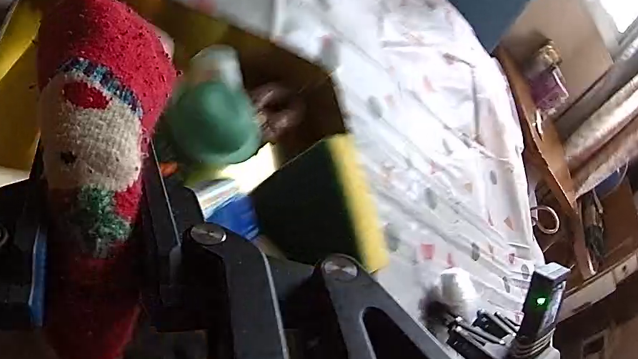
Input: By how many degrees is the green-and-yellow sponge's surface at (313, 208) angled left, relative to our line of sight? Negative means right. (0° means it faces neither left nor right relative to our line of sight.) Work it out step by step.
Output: Normal (right, down, forward): x=-0.60, y=0.04, z=-0.80
Result: 37
